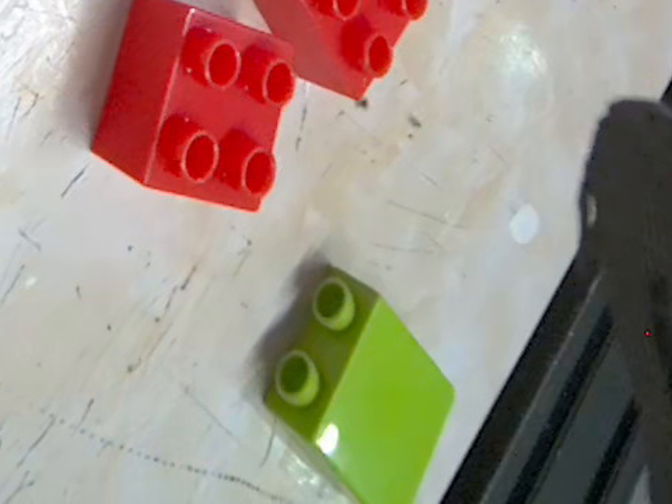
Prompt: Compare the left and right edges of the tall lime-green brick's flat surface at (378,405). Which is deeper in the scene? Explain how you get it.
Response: Normal (right, down, forward): [0.70, 0.29, -0.65]
Result: the right edge

